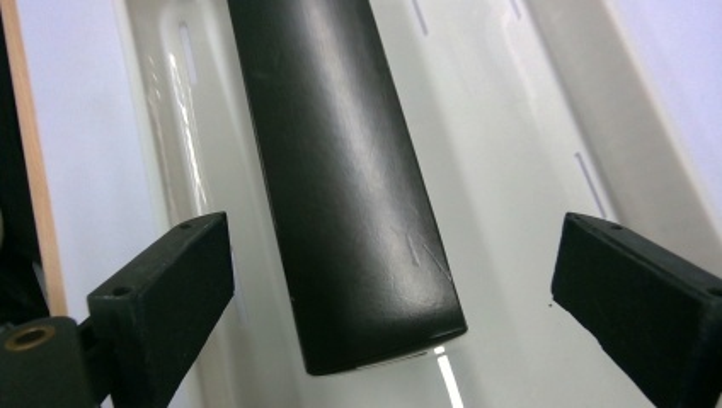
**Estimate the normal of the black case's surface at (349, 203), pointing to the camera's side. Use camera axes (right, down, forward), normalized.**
(0.00, -0.18, -0.98)

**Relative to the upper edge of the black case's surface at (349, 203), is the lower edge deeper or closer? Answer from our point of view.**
Closer

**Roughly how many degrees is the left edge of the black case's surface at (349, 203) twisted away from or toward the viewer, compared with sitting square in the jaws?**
0 degrees

